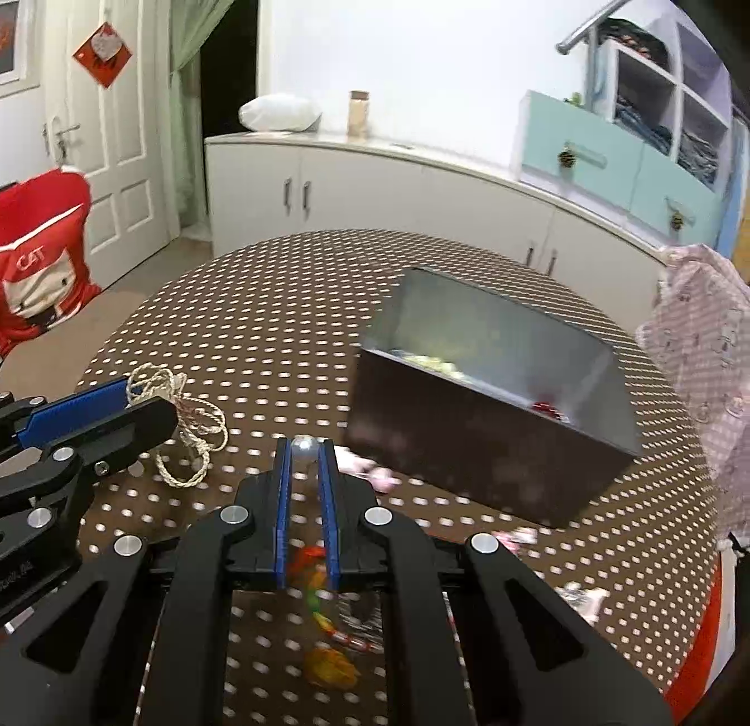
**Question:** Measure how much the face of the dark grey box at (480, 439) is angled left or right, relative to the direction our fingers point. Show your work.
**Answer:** Normal (right, down, forward): x=-0.33, y=0.56, z=-0.76
Fingers: x=-0.20, y=-0.25, z=0.95
Result: 32 deg left

